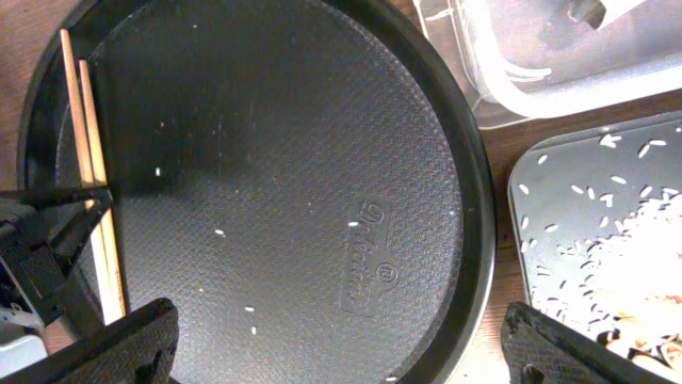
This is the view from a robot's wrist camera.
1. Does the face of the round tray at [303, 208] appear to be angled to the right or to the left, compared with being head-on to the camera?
Left
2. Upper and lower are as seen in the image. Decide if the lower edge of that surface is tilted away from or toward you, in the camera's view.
Away
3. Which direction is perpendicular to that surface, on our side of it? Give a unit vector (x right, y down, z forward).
x=-0.25, y=0.17, z=-0.95
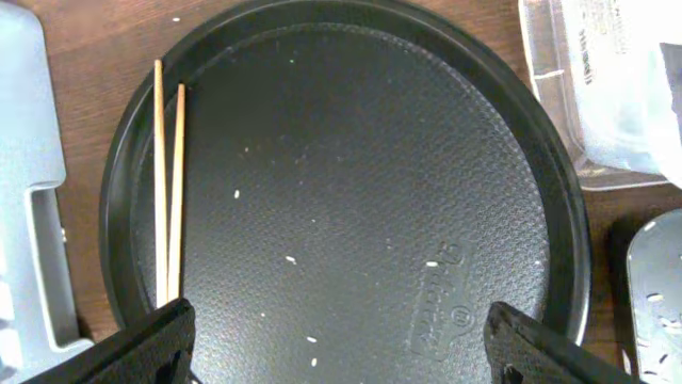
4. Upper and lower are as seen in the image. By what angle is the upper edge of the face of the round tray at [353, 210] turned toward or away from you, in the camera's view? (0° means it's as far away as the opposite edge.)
Toward by 8 degrees
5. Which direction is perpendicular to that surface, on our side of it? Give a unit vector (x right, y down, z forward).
x=-0.30, y=0.08, z=-0.95
